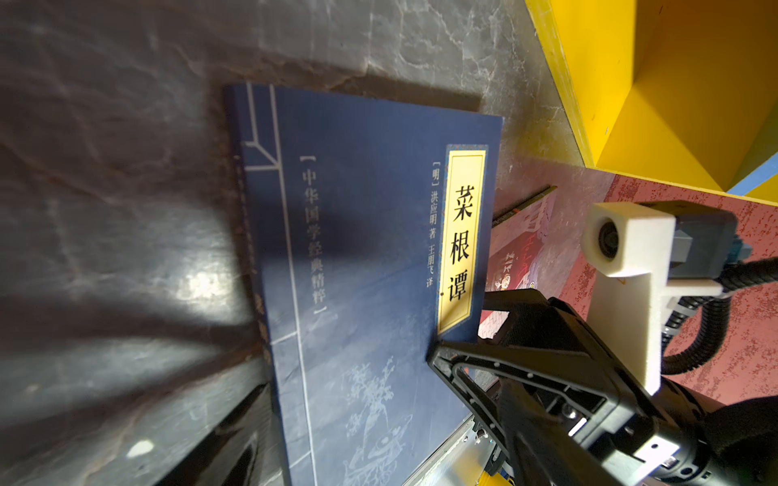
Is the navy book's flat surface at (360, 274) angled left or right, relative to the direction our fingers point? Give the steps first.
Normal (right, down, forward): [0.66, 0.24, -0.71]
Fingers: [-0.02, -0.45, 0.89]
Result: right

